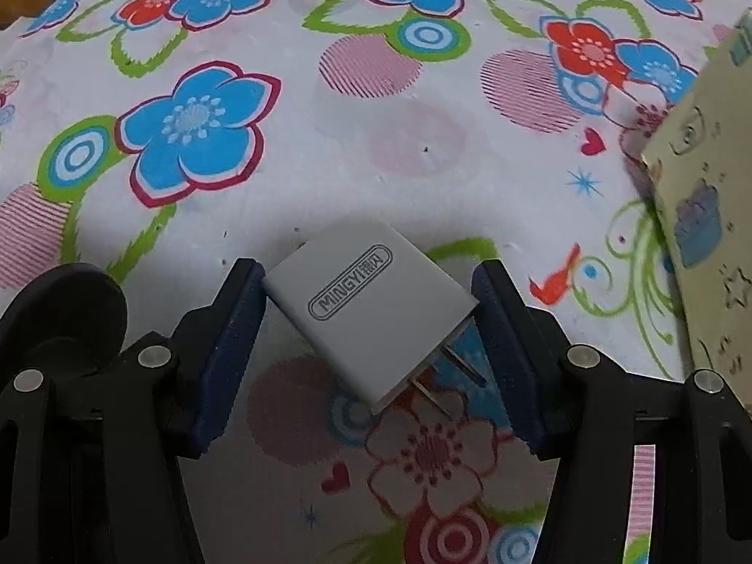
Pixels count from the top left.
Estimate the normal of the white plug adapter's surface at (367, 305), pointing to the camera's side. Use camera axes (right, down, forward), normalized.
[-0.04, -0.36, -0.93]
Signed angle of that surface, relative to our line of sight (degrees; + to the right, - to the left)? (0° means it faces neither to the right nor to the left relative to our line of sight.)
-4
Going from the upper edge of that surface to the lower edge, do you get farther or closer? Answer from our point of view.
Closer.
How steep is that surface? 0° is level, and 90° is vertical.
4°.
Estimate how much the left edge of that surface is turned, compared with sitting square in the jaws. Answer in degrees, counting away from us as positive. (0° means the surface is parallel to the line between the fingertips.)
4
